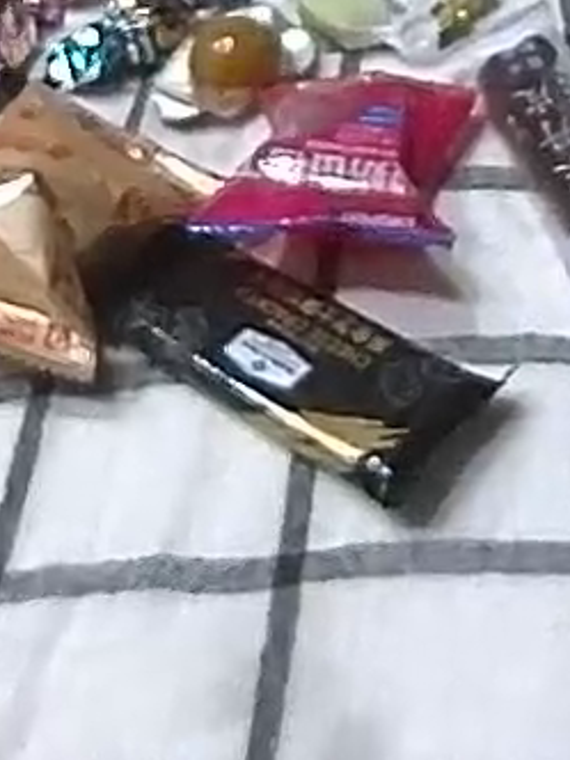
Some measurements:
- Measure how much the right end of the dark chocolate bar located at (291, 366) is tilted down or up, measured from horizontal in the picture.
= 32° down.
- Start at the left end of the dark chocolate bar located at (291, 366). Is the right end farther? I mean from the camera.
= No.
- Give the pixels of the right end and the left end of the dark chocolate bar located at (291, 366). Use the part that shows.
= (452, 463) and (134, 262)
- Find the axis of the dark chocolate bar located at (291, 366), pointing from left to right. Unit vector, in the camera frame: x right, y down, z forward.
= (0.73, 0.49, -0.48)
